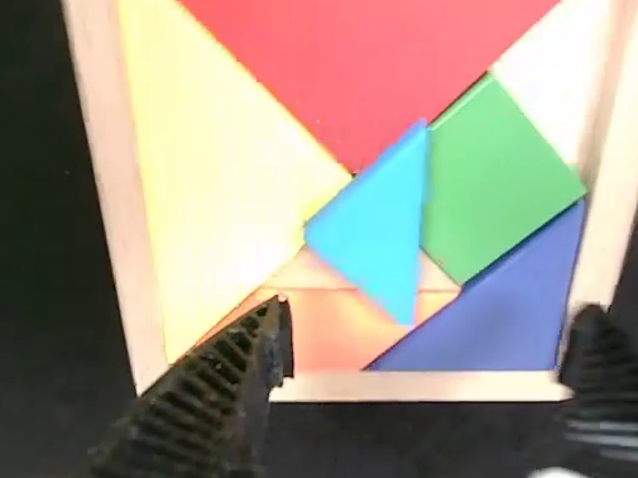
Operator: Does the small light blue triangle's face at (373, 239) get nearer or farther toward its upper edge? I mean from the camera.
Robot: Nearer
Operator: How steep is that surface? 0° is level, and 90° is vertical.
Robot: 3°
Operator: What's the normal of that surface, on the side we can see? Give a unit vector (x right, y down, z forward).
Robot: x=0.01, y=0.45, z=-0.89
